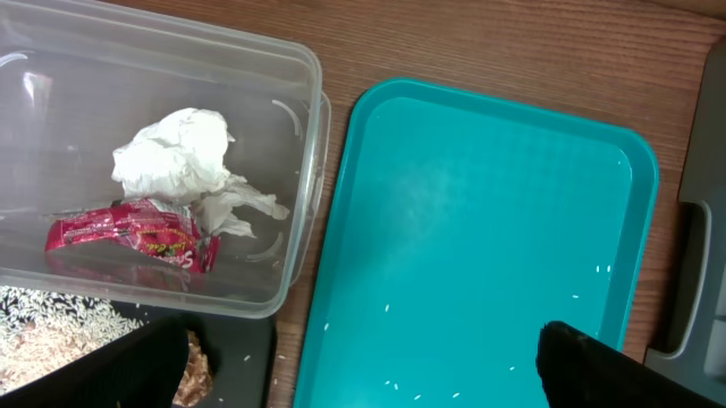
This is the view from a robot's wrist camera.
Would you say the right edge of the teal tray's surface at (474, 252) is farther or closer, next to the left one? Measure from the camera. farther
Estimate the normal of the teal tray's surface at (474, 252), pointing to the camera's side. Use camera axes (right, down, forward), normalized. x=0.07, y=0.03, z=-1.00
